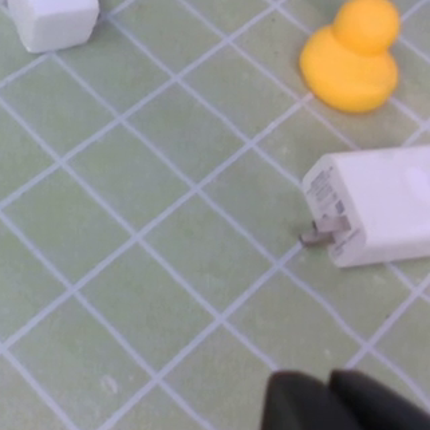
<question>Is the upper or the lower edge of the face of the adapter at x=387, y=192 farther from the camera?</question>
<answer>Upper</answer>
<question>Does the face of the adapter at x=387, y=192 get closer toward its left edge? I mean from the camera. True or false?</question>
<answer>True</answer>
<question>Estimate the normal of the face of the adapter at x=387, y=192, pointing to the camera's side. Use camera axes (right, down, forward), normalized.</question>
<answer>x=0.37, y=-0.46, z=-0.81</answer>
